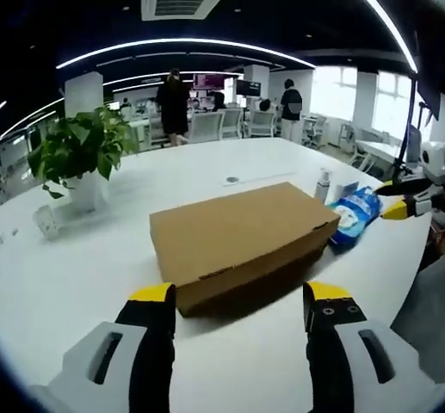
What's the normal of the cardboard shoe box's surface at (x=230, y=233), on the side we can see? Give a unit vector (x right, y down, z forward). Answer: x=-0.04, y=-0.82, z=-0.57
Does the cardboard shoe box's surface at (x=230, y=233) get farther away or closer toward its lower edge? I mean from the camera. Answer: closer
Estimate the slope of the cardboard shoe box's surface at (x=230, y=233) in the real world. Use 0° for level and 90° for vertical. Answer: 2°
